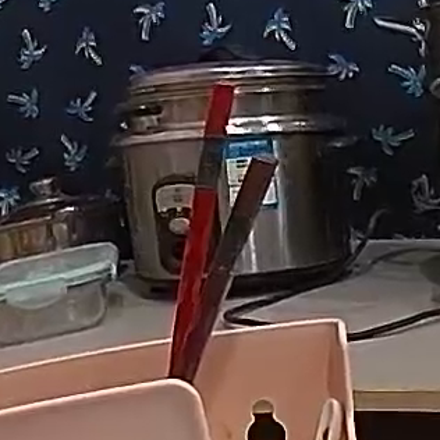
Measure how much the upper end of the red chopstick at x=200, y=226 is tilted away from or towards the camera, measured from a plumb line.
5 degrees away from the camera
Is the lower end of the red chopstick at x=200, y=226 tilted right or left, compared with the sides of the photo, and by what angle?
10 degrees left
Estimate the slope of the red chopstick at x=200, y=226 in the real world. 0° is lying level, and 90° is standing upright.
72 degrees
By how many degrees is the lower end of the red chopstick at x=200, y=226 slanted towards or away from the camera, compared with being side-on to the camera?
1 degree away from the camera
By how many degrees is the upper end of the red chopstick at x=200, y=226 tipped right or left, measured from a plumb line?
17 degrees right
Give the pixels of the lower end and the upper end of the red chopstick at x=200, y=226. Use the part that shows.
x=176, y=372 and x=226, y=82
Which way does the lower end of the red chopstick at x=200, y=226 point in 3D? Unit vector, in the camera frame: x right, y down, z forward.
[-0.15, 0.99, 0.00]
